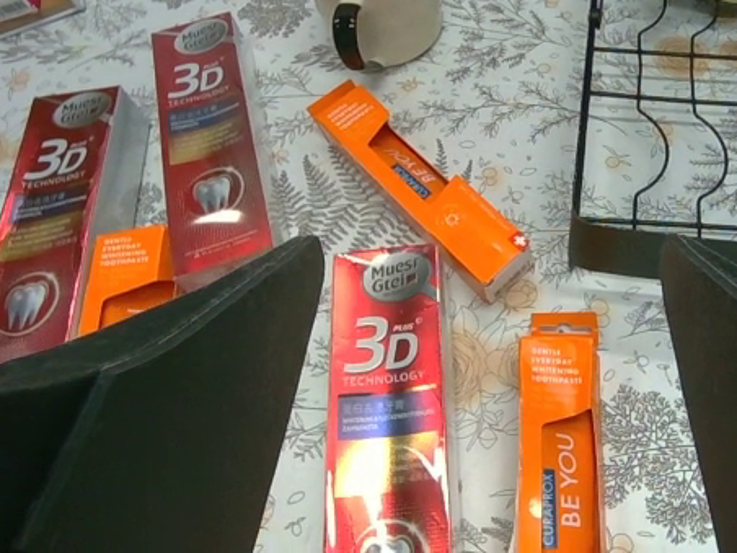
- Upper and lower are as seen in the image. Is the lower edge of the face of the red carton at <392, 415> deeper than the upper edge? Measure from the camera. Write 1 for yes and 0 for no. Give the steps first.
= Normal (right, down, forward): x=-0.20, y=-0.42, z=-0.89
Result: 0
